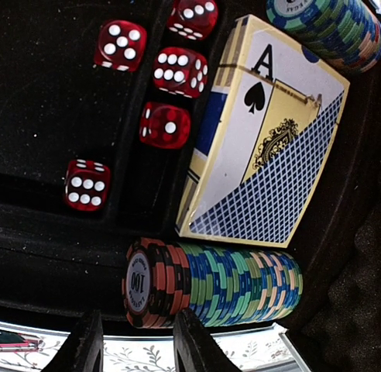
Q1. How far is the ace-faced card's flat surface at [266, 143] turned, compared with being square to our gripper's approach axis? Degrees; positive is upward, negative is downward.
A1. 3

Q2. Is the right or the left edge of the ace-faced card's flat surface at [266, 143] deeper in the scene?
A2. Right.

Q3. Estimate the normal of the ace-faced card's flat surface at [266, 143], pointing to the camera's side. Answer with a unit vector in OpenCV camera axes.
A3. (0.34, 0.38, -0.86)

